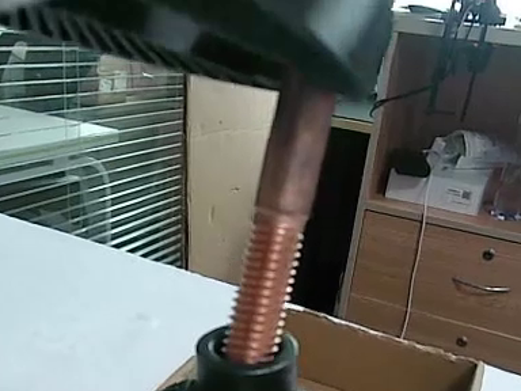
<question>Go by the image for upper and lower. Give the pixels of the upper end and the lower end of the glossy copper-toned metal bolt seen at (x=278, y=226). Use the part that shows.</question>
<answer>(x=309, y=78) and (x=249, y=364)</answer>
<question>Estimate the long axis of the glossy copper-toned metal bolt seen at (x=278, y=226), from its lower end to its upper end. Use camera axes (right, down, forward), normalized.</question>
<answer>(0.20, -0.97, -0.14)</answer>
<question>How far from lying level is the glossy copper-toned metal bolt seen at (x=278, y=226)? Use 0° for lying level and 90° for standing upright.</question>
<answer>79°.</answer>
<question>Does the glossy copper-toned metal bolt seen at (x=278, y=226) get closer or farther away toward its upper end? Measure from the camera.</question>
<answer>Closer.</answer>
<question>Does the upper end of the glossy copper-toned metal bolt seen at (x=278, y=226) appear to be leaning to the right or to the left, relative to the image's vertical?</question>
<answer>To the right.</answer>
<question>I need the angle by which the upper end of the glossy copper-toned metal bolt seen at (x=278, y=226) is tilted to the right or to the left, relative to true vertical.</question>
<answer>To the right by 6°.</answer>
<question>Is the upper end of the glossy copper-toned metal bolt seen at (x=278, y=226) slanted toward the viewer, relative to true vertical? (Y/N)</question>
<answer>N</answer>
